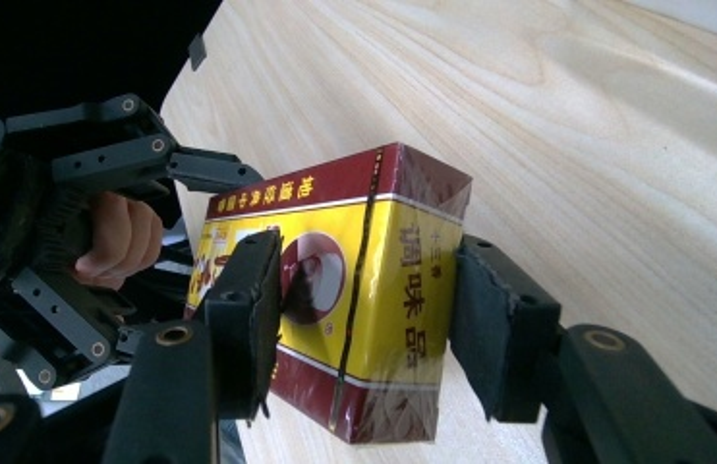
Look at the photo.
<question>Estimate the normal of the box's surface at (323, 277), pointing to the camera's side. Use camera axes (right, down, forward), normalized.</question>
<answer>[-0.72, -0.23, -0.65]</answer>
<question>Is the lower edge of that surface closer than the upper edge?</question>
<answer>yes</answer>
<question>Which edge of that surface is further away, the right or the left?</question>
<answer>the left edge</answer>
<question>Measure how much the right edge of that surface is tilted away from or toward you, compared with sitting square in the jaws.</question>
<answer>toward me by 52 deg</answer>
